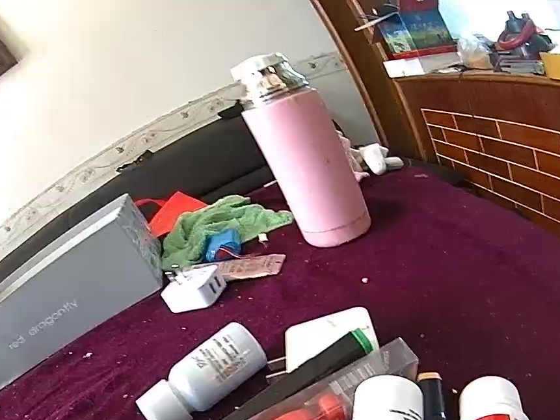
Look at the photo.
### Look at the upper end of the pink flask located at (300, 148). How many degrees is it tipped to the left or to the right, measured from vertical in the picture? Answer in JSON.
{"direction": "left", "degrees": 28}

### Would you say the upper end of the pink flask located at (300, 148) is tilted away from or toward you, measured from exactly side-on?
Toward.

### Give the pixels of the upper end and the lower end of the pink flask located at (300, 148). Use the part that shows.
(246, 60) and (345, 242)

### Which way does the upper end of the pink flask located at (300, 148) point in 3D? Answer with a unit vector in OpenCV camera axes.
x=-0.43, y=-0.87, z=-0.26

